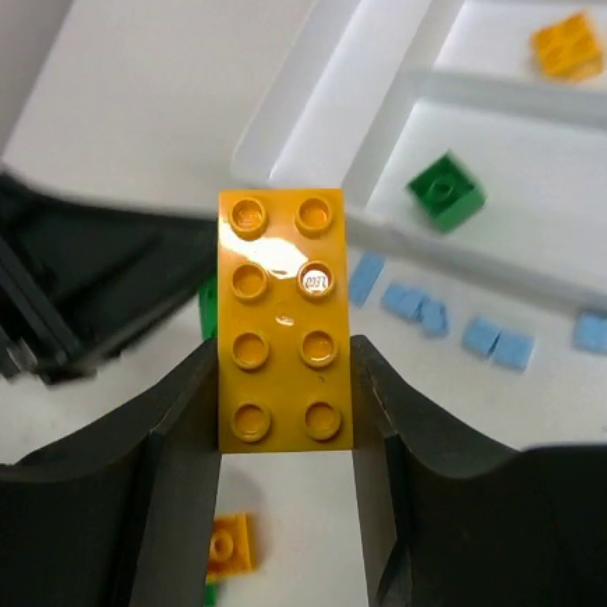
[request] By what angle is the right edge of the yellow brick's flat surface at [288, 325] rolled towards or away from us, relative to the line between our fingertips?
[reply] away from us by 1°
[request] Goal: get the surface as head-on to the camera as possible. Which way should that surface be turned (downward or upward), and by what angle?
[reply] turn it downward by 4°
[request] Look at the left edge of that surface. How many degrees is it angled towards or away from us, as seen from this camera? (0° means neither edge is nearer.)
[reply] away from us by 2°
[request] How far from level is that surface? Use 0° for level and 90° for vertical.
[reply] 32°
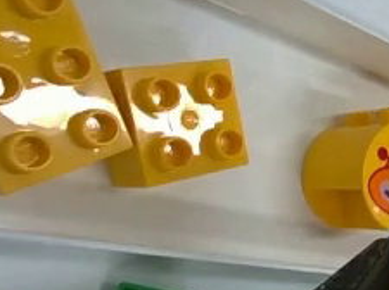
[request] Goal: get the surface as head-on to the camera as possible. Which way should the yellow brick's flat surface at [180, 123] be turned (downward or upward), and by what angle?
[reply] turn it downward by 3°
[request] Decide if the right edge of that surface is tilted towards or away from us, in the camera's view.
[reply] away from us
